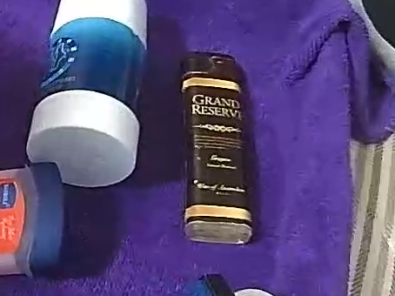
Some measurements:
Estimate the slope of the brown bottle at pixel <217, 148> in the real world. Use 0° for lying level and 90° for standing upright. 2 deg.
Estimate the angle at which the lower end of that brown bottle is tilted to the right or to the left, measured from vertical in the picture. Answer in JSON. {"direction": "right", "degrees": 3}
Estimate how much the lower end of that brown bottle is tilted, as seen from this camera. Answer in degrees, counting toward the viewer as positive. 35
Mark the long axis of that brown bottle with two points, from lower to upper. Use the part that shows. <221, 246> and <210, 51>
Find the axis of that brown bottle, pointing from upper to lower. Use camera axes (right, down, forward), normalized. (0.03, 0.83, -0.56)
